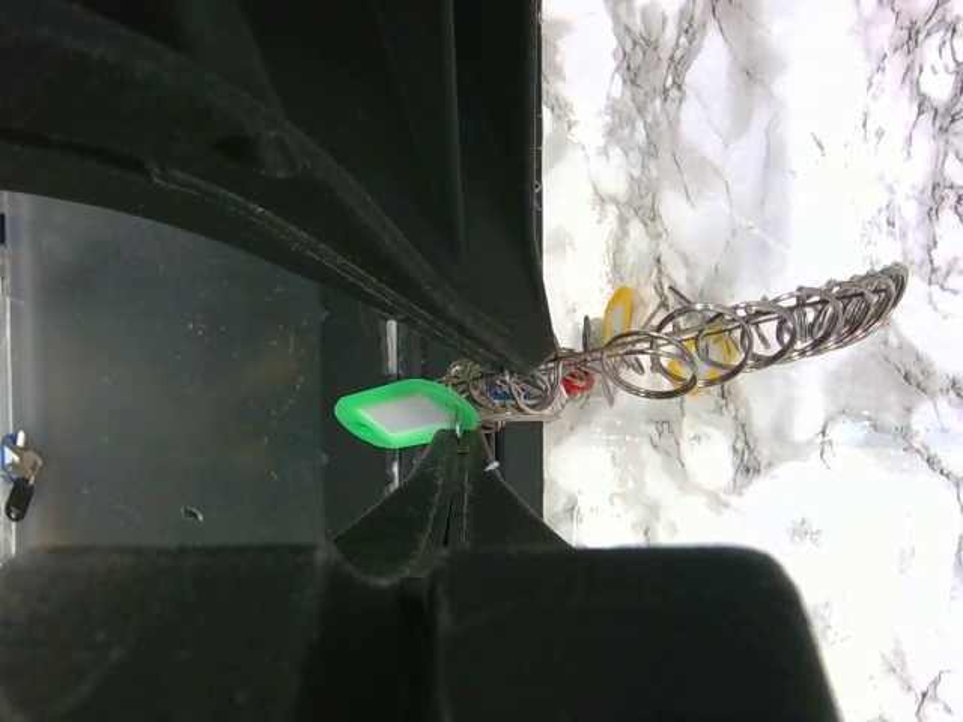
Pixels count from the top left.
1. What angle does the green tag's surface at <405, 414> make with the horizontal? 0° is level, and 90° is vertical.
42°
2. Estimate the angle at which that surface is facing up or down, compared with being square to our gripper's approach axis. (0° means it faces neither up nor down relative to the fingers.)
up by 3°
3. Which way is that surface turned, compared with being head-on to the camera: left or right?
left
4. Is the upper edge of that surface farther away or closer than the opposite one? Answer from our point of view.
closer
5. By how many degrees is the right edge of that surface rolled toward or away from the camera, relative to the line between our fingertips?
toward the camera by 22°
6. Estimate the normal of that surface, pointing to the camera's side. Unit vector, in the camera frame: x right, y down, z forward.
[-0.37, 0.68, -0.63]
